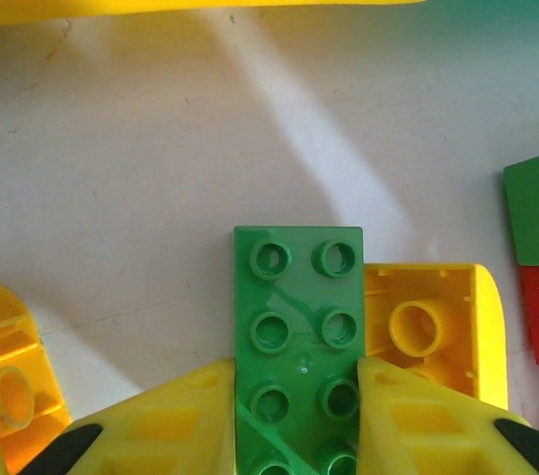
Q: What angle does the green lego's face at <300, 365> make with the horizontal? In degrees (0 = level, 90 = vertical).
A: 6 deg.
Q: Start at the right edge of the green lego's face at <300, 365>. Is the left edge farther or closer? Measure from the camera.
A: Closer.
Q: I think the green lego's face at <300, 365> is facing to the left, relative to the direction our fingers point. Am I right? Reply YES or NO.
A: NO
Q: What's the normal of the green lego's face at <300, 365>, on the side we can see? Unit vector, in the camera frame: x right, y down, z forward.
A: [0.07, -0.11, -0.99]
